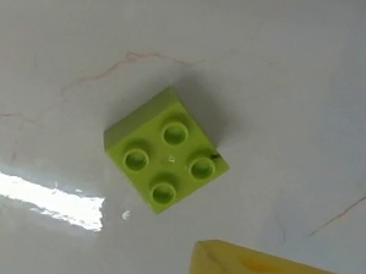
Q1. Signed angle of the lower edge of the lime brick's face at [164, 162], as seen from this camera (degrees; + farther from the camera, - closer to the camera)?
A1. 23

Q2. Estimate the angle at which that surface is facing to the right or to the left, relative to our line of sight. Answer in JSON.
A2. {"direction": "right", "degrees": 7}

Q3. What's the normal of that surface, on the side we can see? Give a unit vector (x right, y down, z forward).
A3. [0.15, 0.34, -0.93]

